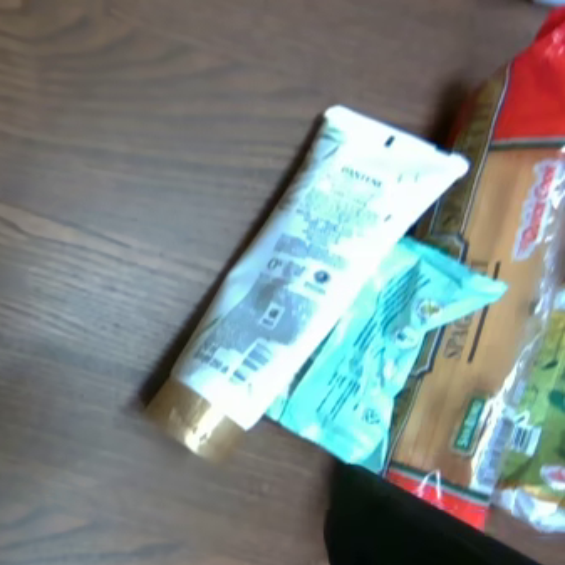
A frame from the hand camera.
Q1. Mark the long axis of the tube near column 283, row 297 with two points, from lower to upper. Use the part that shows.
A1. column 181, row 442 and column 401, row 129

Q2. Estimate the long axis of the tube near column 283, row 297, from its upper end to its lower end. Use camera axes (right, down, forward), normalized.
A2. [-0.49, 0.77, -0.41]

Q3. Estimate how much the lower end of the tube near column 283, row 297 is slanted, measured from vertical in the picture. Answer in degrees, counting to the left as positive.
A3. 35

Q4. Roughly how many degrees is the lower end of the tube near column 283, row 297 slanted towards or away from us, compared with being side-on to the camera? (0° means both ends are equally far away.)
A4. 25 degrees towards us

